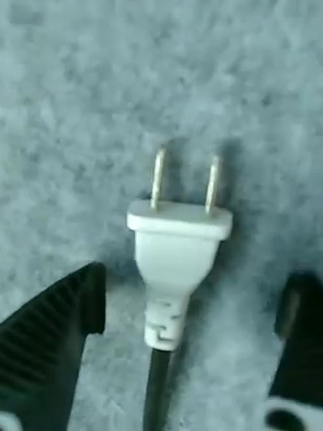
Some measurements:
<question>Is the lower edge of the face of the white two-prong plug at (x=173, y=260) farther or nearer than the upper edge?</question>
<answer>Farther</answer>
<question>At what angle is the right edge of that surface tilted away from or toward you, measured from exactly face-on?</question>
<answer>6 degrees toward</answer>
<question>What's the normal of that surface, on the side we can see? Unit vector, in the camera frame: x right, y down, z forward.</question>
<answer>[-0.11, 0.41, -0.90]</answer>
